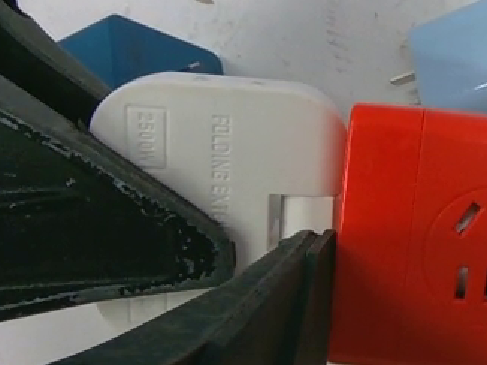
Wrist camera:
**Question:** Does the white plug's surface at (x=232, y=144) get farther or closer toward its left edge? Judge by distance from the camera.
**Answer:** farther

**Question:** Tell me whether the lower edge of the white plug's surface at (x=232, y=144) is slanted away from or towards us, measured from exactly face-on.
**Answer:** away

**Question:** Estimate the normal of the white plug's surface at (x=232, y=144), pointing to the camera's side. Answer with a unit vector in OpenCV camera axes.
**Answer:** [-0.14, 0.25, -0.96]

